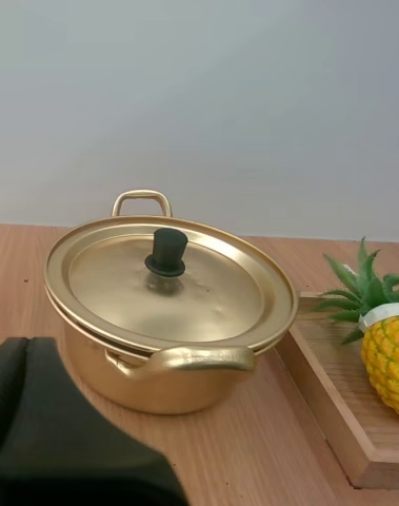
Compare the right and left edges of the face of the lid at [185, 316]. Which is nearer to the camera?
the left edge

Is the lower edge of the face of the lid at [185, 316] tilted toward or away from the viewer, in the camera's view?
toward the viewer

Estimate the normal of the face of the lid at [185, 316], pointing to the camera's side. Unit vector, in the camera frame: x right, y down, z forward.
(0.18, -0.86, -0.48)

